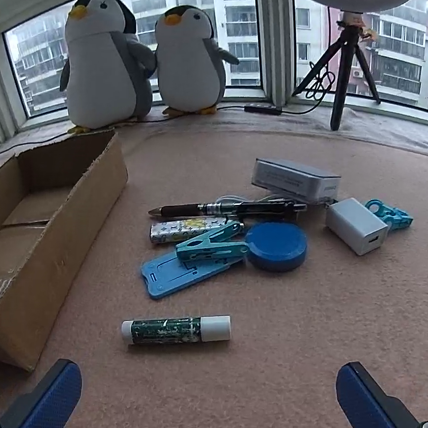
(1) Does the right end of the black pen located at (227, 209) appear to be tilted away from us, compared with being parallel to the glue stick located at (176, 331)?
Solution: no
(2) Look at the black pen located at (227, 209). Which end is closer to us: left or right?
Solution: right
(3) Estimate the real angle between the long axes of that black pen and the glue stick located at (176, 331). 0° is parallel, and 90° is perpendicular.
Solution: 17 degrees
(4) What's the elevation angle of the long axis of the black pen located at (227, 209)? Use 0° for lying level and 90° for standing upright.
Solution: 8 degrees
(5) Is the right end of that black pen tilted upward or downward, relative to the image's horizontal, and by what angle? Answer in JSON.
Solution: {"direction": "up", "degrees": 2}
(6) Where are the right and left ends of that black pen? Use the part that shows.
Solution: (306, 207) and (148, 213)
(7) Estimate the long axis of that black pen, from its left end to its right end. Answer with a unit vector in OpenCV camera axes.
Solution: [0.95, -0.04, -0.32]
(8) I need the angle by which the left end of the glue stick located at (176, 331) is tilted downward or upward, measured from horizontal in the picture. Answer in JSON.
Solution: {"direction": "down", "degrees": 2}
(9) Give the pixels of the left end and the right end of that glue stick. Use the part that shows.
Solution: (121, 332) and (230, 329)
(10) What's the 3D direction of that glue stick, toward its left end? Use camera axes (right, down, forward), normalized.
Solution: [-1.00, 0.07, 0.03]
